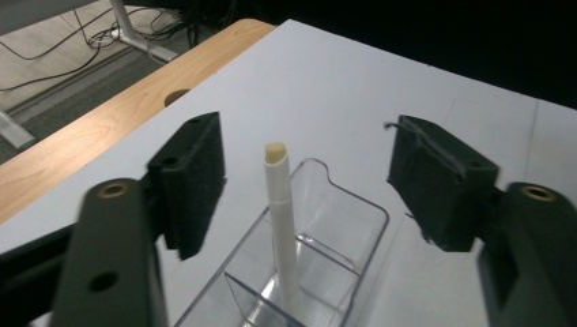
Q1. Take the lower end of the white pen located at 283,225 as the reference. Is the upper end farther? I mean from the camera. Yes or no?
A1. no

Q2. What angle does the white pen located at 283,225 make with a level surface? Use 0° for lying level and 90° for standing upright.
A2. 69 degrees

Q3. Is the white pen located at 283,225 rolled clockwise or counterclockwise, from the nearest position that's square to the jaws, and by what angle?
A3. counterclockwise by 4 degrees

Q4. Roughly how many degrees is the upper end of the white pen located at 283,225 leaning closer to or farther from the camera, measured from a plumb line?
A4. farther from the camera by 20 degrees

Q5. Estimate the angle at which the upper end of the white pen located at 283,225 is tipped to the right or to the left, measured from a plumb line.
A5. to the left by 7 degrees

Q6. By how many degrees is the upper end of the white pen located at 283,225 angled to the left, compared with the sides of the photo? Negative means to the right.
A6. 6

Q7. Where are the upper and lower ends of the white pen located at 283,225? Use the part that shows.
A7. 274,143 and 293,317

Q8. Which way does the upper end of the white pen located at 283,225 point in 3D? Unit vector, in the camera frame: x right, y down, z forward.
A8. x=-0.07, y=-0.87, z=-0.50

